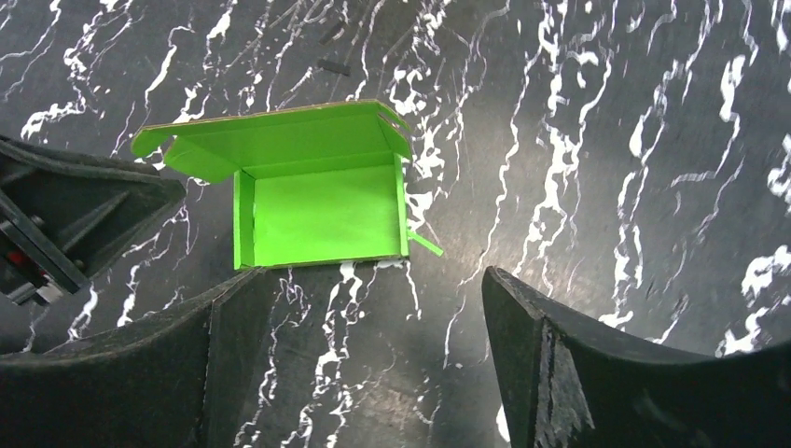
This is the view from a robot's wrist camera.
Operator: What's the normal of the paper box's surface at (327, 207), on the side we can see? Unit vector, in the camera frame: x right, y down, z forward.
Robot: x=-0.11, y=-0.19, z=-0.98
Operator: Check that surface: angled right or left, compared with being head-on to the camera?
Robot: left
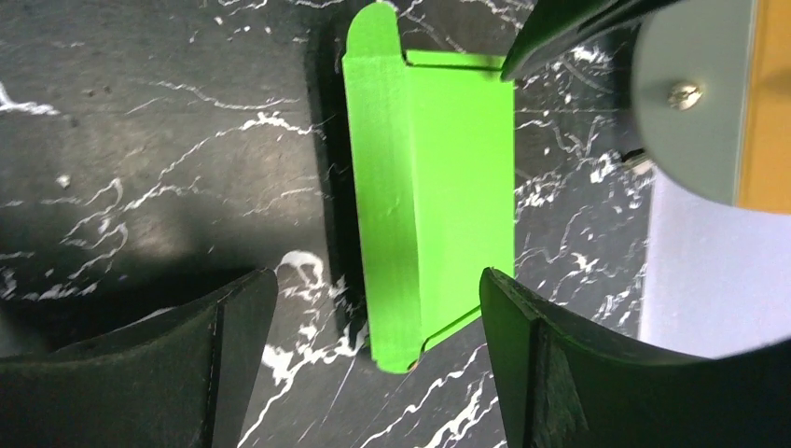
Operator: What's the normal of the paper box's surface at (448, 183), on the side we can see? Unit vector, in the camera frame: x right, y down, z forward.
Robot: x=0.73, y=0.11, z=-0.67
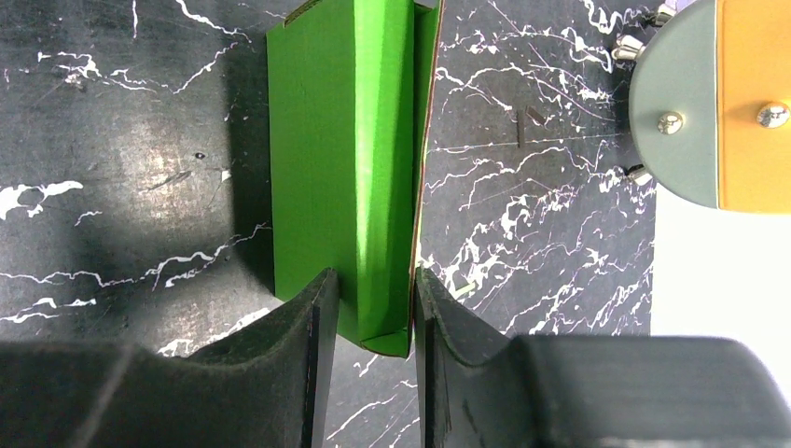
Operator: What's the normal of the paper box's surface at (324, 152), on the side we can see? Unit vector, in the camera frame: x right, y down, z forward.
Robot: x=-0.78, y=0.08, z=-0.62
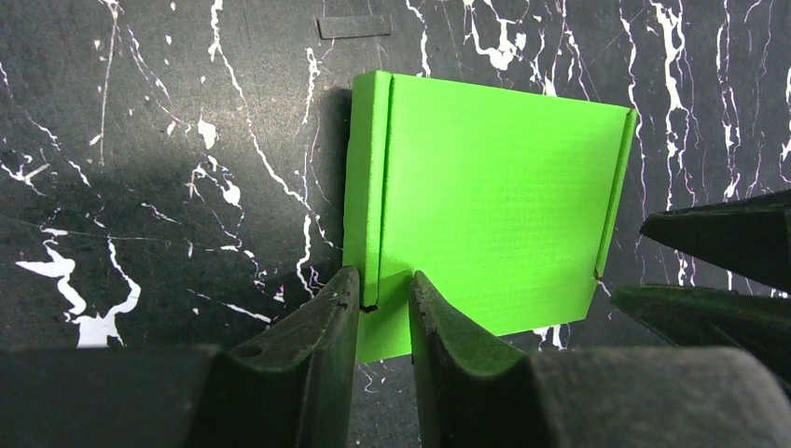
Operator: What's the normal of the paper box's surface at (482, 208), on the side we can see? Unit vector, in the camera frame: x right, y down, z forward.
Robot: x=0.43, y=0.22, z=-0.88
